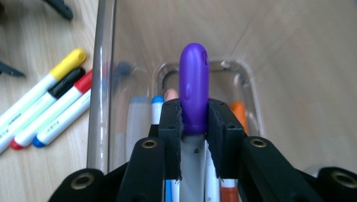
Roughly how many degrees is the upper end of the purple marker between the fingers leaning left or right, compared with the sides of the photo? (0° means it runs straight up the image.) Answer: 1° left.
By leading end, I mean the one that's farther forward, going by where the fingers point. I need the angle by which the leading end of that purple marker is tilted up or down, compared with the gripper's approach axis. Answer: 68° up.
